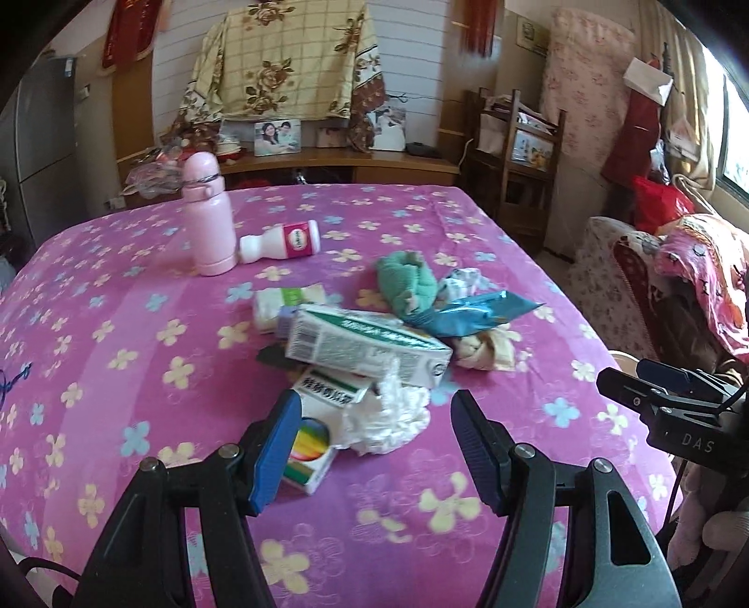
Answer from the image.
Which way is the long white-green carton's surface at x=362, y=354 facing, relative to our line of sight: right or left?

Right.

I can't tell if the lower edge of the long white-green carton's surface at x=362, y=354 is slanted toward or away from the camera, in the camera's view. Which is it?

Away from the camera.

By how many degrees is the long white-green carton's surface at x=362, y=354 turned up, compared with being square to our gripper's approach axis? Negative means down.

-3

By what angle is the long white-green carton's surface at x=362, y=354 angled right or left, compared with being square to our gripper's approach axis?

13 degrees right.

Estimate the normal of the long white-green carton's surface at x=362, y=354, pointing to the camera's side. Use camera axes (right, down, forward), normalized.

[0.24, 0.25, -0.94]

